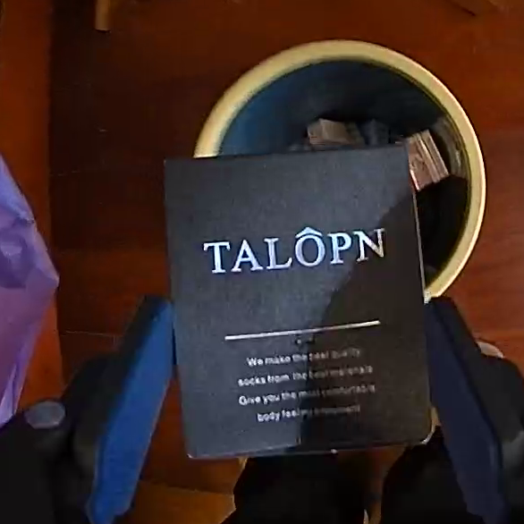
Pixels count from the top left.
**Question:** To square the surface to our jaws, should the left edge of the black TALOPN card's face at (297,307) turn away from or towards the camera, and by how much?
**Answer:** turn it 1 degree away from the camera

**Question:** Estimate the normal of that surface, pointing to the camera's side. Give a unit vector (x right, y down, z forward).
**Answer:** [-0.05, -0.12, -0.99]

